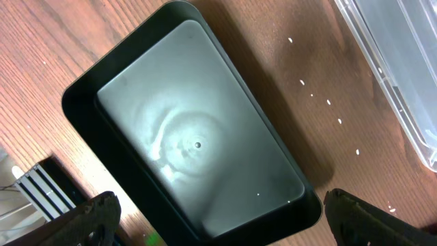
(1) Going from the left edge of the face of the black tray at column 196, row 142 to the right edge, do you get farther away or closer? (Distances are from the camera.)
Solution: closer
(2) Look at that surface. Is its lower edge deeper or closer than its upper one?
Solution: deeper
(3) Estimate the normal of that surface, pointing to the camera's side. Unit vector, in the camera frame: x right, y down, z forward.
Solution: [-0.15, 0.25, -0.96]
